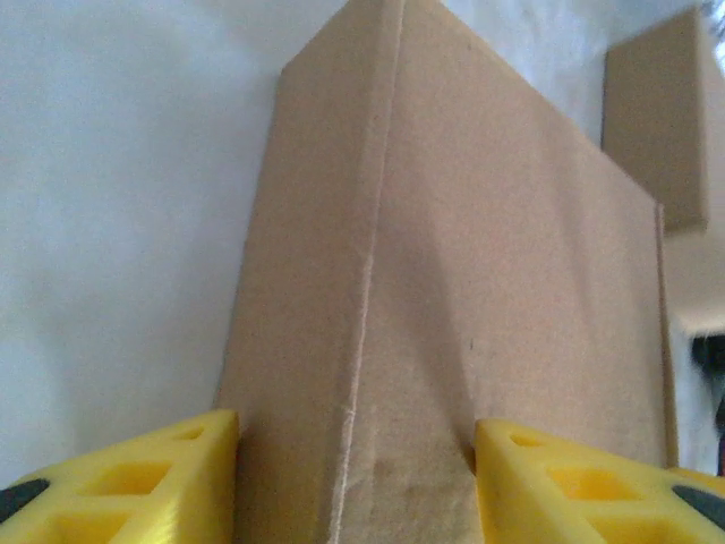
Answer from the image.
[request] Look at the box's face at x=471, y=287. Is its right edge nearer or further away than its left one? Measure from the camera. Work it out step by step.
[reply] Normal (right, down, forward): x=0.63, y=-0.15, z=-0.76
Result: further away
